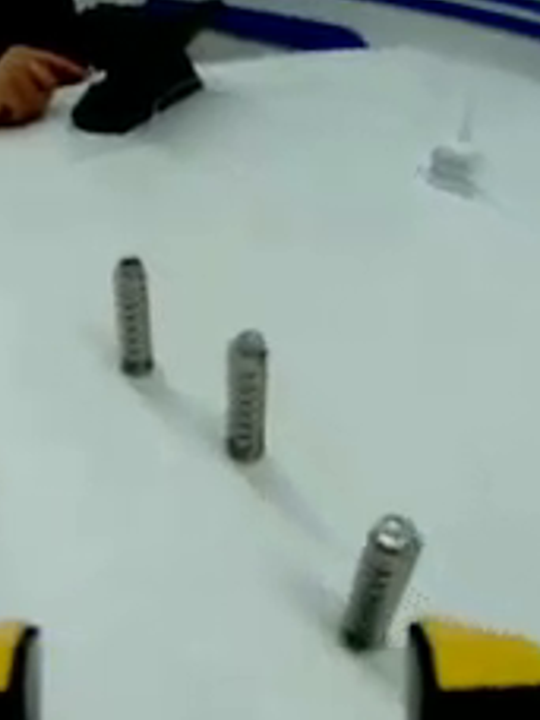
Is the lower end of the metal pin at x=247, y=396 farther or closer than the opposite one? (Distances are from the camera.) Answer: farther
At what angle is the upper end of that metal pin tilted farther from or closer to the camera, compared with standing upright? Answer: 0°
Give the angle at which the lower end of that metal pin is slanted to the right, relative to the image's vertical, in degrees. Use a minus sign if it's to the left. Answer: -2
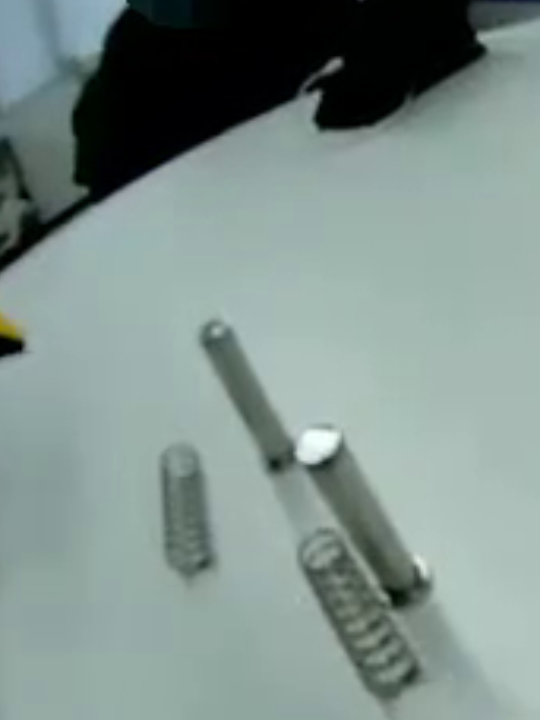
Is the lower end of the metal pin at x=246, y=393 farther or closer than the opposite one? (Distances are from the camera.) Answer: farther
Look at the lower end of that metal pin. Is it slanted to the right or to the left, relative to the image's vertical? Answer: right
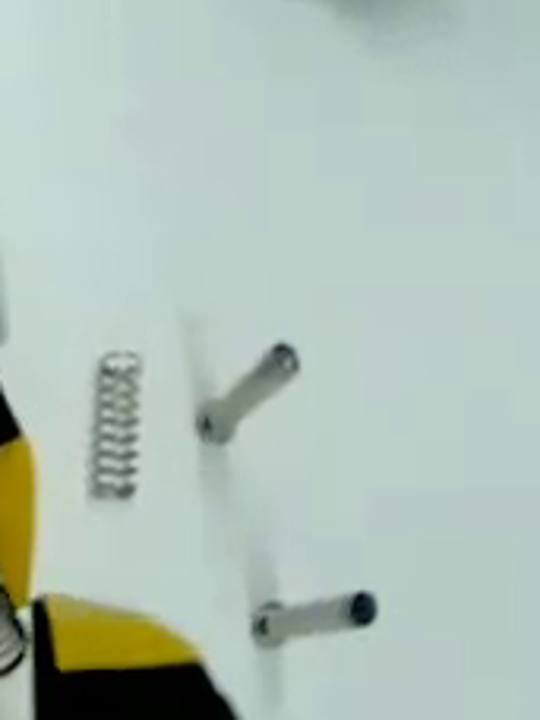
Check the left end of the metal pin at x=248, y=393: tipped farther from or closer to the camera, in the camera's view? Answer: farther
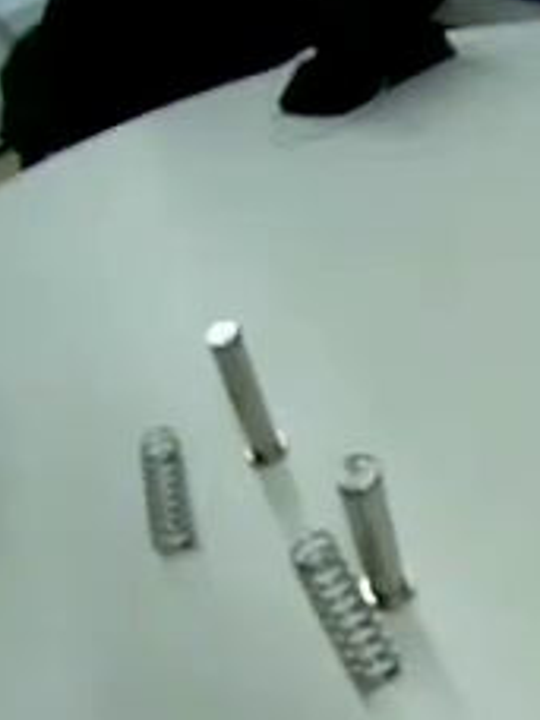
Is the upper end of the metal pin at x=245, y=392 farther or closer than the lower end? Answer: closer
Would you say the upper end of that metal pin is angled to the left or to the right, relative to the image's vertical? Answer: left
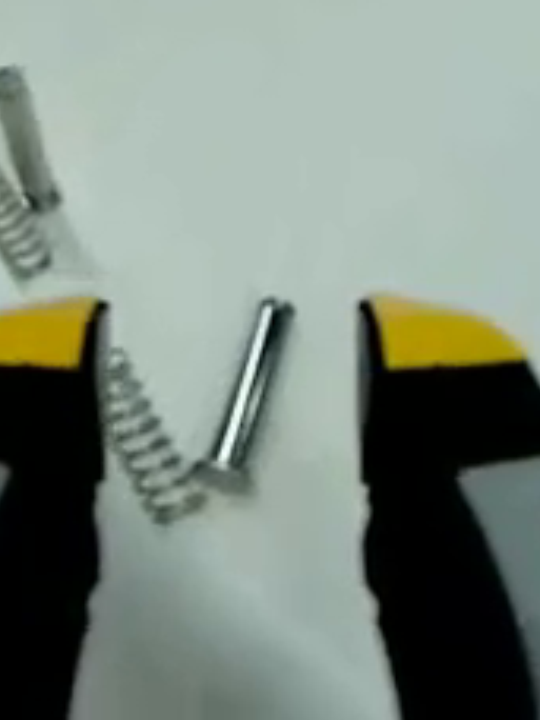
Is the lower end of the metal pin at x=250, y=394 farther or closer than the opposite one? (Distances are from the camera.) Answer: closer
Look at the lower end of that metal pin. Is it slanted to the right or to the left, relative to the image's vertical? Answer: left
